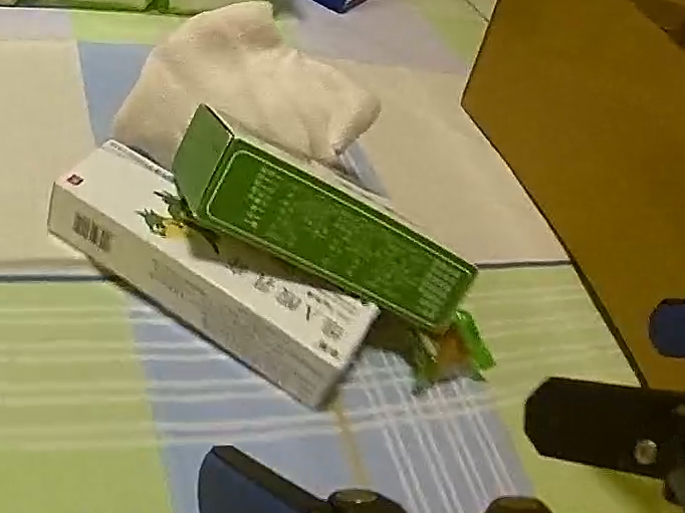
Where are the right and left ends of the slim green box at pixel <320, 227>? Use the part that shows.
<461, 303> and <174, 156>

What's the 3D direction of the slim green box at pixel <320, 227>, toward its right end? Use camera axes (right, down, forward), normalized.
x=0.79, y=0.38, z=0.48

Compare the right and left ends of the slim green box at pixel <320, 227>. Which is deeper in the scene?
right

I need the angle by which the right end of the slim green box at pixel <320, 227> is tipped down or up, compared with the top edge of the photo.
down by 27°

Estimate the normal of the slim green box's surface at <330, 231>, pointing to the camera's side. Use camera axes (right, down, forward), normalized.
x=0.34, y=0.37, z=-0.86

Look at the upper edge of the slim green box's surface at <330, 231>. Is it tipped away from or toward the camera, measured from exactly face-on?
toward

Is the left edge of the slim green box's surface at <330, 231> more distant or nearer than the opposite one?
nearer

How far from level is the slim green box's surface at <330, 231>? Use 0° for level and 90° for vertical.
66°

